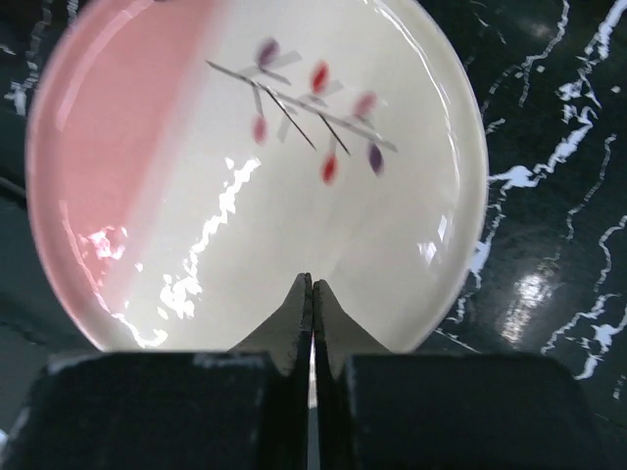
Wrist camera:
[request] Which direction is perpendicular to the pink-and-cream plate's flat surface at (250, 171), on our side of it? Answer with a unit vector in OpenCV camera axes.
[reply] [-0.11, 0.10, -0.99]
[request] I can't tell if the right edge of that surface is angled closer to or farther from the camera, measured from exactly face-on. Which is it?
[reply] Closer to the camera.
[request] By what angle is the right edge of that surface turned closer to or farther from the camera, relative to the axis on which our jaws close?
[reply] 6 degrees closer to the camera.
